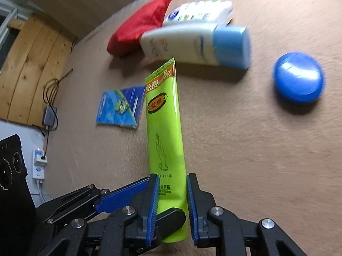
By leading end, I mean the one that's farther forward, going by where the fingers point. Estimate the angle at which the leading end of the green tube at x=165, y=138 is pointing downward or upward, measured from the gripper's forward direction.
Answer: 61 degrees up
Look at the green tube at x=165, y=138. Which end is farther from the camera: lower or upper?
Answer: Upper
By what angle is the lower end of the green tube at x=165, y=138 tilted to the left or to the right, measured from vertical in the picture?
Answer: 6 degrees right
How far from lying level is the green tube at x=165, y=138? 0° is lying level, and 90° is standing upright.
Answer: 2 degrees
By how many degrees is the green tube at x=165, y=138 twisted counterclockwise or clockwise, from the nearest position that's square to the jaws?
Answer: 8 degrees CCW
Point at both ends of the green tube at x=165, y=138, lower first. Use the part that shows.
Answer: x=174, y=217 and x=157, y=59
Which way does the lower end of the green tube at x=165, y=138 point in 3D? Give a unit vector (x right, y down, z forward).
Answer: x=0.11, y=0.95, z=-0.29
